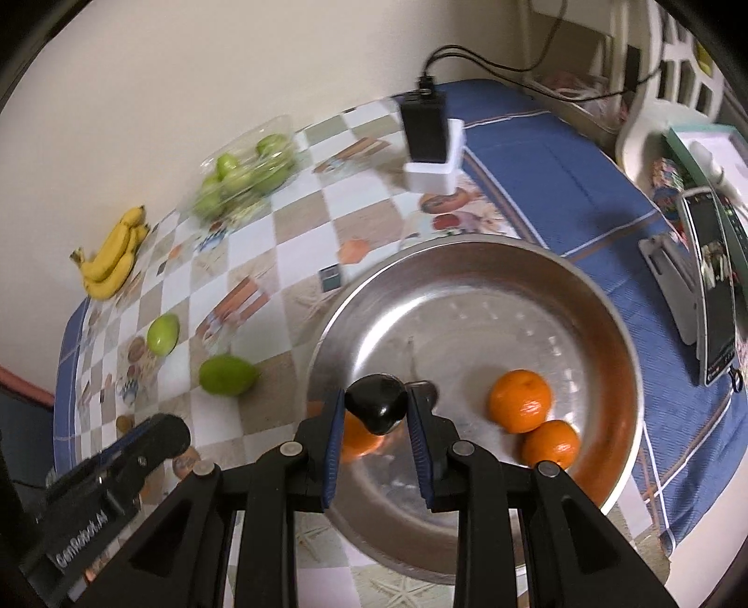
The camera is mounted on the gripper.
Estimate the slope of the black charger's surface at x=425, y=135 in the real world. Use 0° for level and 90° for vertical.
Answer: 90°.
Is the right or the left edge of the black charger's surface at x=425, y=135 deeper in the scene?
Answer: Left.
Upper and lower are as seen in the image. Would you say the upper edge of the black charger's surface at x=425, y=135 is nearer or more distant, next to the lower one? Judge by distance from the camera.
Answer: Nearer.
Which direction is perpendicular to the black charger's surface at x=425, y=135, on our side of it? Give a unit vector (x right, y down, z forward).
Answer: x=-0.24, y=0.90, z=-0.37
